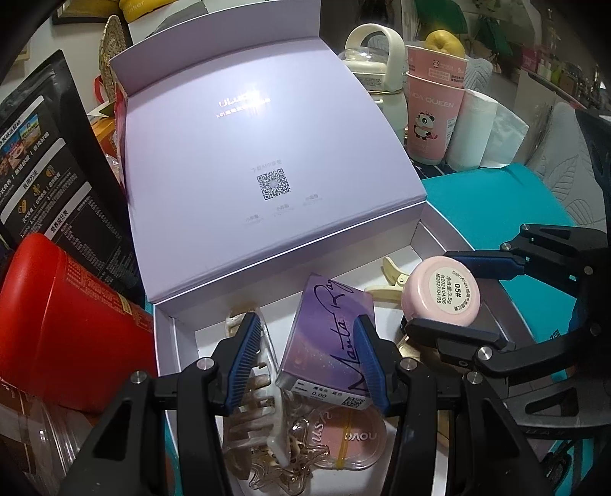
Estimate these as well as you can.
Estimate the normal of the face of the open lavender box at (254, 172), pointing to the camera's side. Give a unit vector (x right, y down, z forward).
x=0.10, y=-0.15, z=-0.98
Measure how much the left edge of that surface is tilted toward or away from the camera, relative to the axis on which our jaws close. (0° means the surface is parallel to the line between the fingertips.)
toward by 5 degrees
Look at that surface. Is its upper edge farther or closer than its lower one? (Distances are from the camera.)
farther
